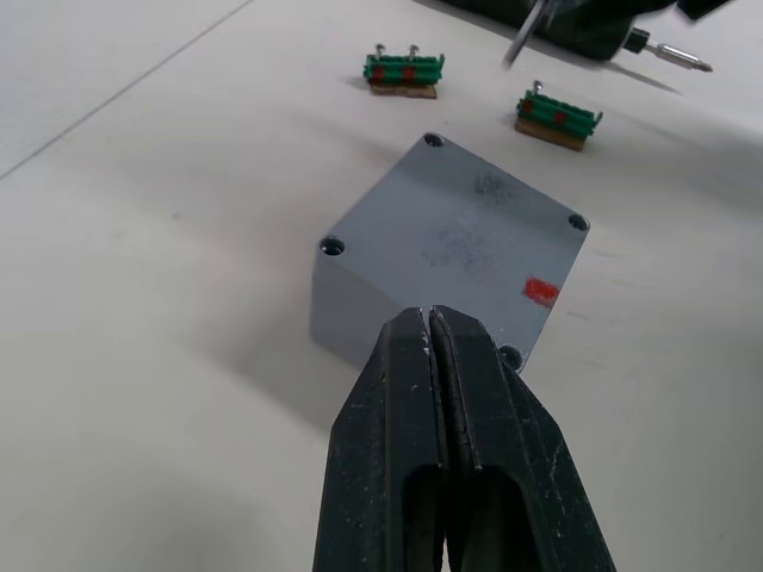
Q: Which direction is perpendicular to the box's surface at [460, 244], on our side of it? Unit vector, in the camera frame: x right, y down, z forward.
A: (0.18, -0.54, -0.82)
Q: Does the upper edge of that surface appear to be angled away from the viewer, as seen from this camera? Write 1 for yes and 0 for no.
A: 1
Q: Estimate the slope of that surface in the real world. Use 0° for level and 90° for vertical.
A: 0 deg.
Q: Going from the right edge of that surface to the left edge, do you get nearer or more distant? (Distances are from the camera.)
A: Nearer.
